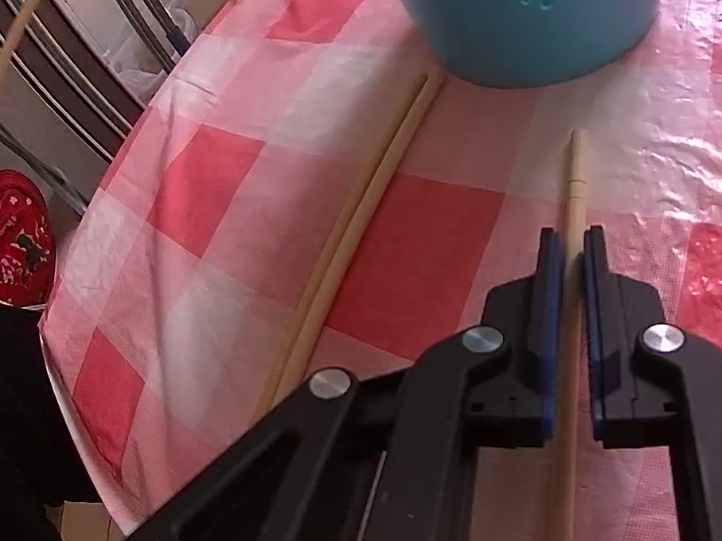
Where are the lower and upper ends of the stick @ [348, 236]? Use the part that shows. [272, 407] and [441, 69]
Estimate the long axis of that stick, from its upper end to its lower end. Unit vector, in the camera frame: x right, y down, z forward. x=-0.44, y=0.88, z=-0.16
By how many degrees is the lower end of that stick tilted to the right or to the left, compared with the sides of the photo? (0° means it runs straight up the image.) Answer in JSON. {"direction": "left", "degrees": 27}
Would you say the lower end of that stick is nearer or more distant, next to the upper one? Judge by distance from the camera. Nearer.
